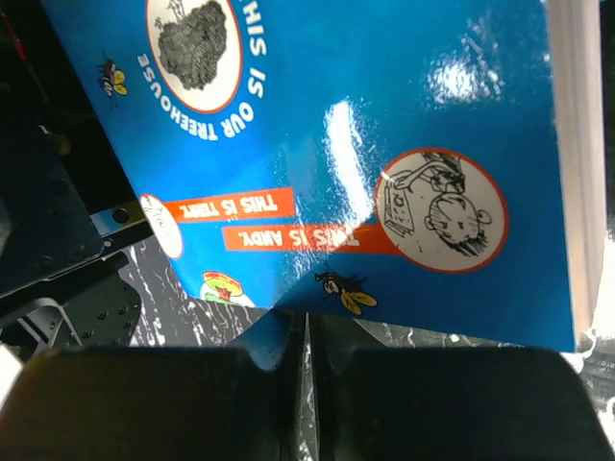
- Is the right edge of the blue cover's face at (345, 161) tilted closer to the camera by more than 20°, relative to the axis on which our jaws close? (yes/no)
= yes
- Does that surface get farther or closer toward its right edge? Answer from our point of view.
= closer
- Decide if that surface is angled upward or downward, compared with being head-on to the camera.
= down
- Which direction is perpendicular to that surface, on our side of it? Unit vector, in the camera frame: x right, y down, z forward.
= (-0.52, 0.46, -0.72)
